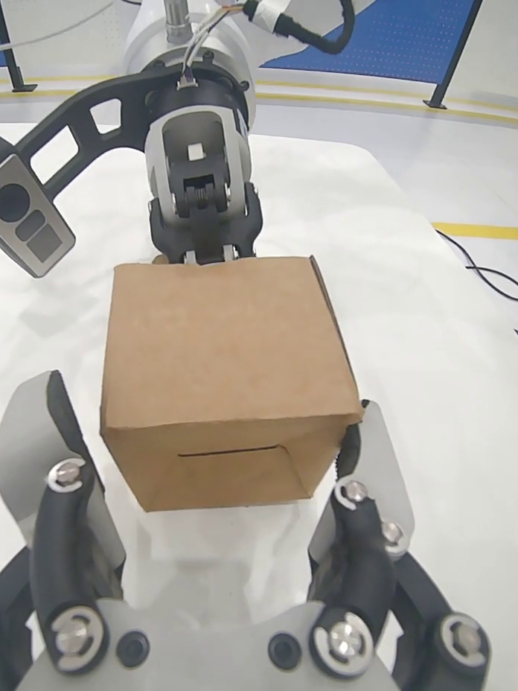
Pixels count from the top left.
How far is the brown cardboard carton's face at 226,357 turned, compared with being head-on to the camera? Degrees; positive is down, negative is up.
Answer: -42
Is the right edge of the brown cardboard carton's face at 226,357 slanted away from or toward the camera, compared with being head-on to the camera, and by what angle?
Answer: Away by 5 degrees.
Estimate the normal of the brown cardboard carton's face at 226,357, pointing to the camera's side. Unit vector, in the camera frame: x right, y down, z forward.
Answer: x=0.13, y=-0.69, z=-0.72
